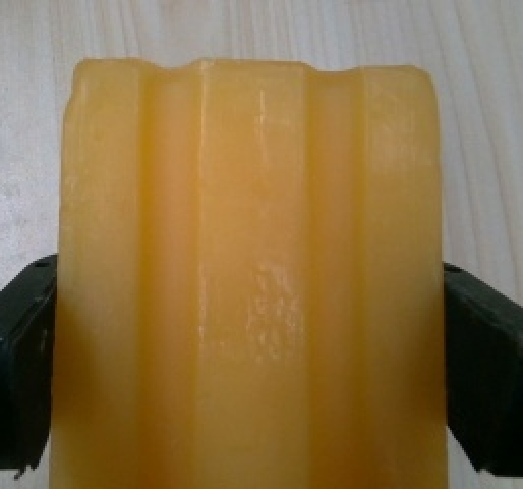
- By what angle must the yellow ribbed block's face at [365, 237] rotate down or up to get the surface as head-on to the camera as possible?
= Turn it down by 6°.
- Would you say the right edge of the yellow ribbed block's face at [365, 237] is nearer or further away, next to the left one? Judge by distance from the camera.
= Further away.
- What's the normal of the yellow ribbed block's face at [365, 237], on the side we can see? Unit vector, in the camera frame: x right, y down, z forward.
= [0.14, -0.08, -0.99]
